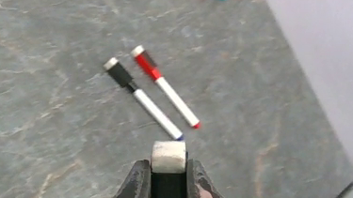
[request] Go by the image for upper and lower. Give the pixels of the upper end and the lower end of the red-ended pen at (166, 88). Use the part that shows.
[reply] (134, 49) and (198, 127)
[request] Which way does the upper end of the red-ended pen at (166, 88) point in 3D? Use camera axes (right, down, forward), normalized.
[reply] (-0.62, -0.77, -0.17)
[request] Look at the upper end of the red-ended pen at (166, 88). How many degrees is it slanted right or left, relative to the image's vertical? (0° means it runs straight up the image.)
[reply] 39 deg left
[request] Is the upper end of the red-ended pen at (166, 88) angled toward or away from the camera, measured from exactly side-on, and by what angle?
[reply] 8 deg toward
